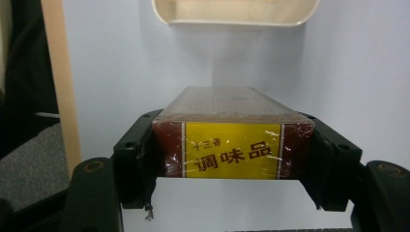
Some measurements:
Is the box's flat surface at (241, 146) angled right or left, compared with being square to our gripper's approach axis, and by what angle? 1 degree left
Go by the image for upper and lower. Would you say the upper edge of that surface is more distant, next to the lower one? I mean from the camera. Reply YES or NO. NO
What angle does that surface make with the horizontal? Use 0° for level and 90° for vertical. 2 degrees
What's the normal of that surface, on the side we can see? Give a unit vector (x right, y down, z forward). [0.00, 0.26, -0.97]
